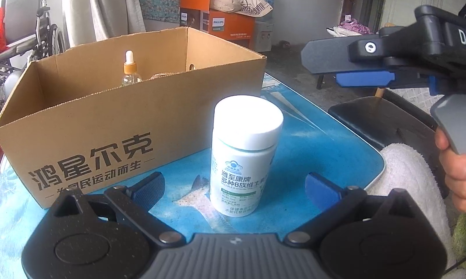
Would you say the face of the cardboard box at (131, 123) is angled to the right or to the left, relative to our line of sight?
Right.
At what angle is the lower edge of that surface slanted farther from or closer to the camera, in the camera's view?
33° farther.
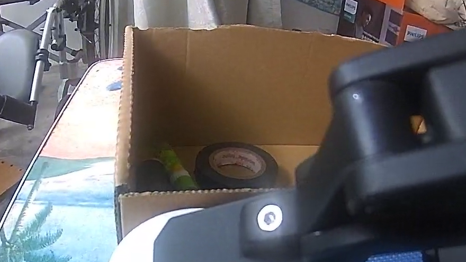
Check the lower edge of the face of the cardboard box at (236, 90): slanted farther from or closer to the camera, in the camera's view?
Farther.
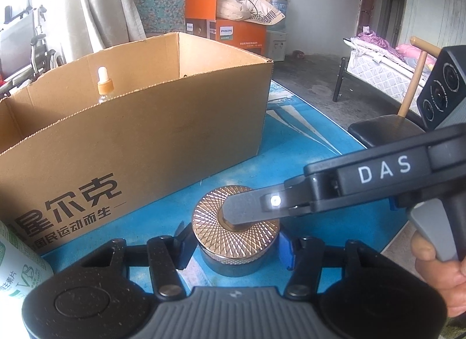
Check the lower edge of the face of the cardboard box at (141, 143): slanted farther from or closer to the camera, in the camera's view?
Farther.
